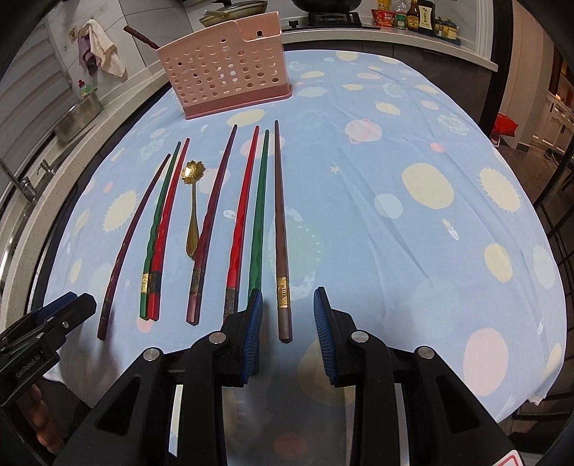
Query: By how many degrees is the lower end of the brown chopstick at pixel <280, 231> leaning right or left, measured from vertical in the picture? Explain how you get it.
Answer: Ends: lower <285, 343>; upper <276, 120>
Result: Right by 2°
